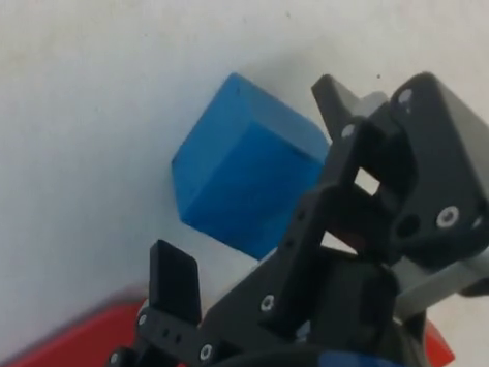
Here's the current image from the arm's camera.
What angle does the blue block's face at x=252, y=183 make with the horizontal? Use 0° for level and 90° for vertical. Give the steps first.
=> Normal (right, down, forward): [-0.01, 0.55, -0.83]
Up: [0.18, 0.49, -0.85]
Result: 12°
